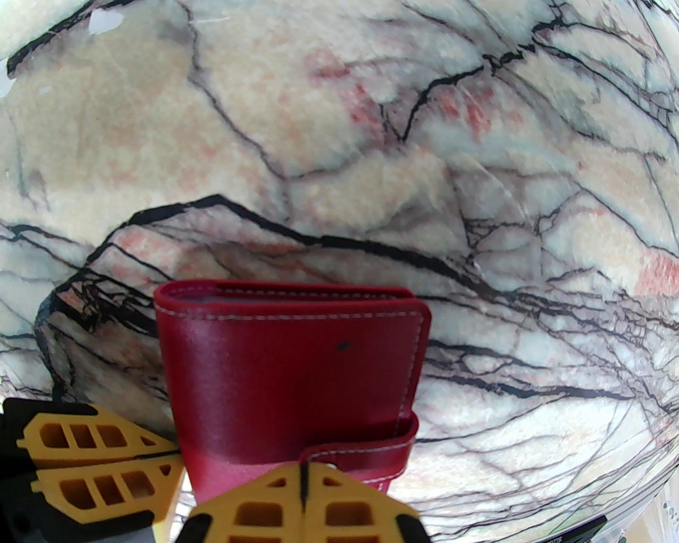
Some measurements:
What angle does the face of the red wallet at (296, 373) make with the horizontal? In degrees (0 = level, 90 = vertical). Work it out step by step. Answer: Normal (right, down, forward): [0.17, 0.24, -0.95]
Up: [0.07, 0.28, -0.96]
Result: 6°.
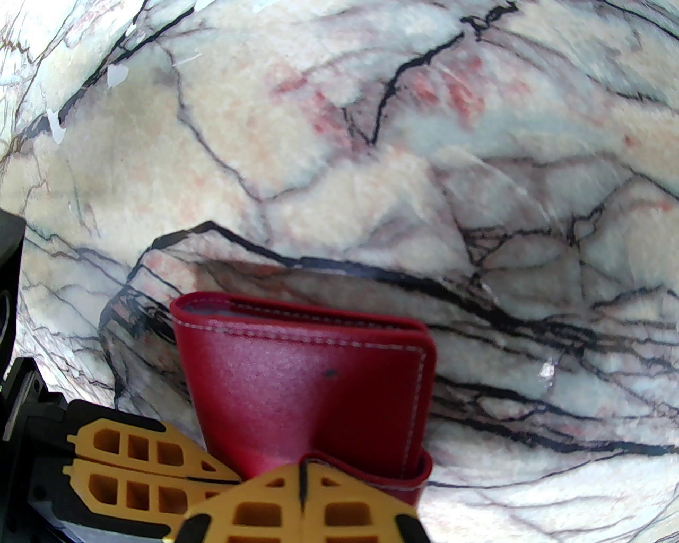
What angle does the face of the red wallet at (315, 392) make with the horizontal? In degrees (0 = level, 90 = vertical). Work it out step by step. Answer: Normal (right, down, forward): [-0.22, 0.29, -0.93]
Up: [-0.32, 0.26, -0.91]
Result: 6°.
